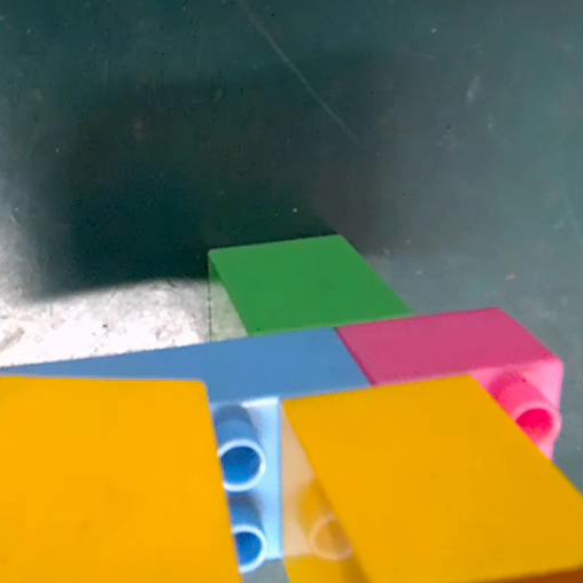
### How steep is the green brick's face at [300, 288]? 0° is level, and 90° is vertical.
89 degrees.

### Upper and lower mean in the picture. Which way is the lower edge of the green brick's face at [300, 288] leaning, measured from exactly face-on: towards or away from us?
Towards.

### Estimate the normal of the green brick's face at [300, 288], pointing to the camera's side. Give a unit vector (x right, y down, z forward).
(0.00, -0.89, -0.45)

